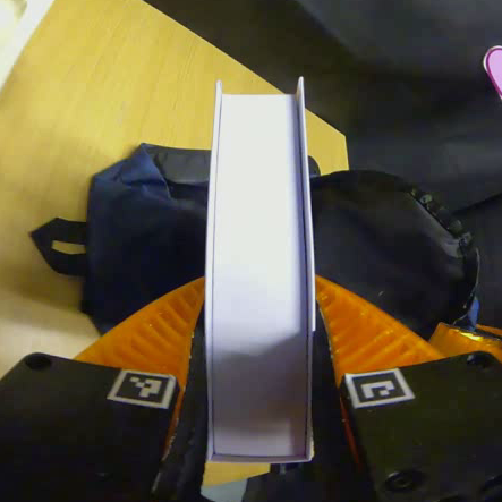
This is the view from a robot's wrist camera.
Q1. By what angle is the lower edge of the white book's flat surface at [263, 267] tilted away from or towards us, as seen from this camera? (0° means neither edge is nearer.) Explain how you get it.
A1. Normal (right, down, forward): x=-0.04, y=-0.15, z=-0.99
Result: 5° towards us.

